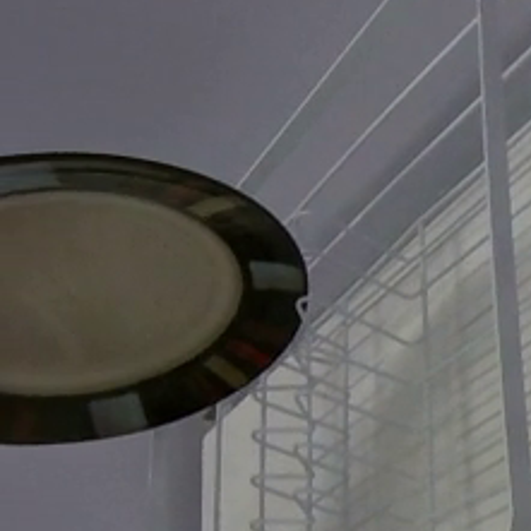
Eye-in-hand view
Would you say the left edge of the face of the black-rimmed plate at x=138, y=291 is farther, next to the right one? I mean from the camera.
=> no
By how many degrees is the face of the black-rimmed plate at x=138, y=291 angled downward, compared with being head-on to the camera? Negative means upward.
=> 43
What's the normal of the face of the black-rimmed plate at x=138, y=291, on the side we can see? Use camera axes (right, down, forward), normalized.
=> (0.18, 0.66, -0.73)
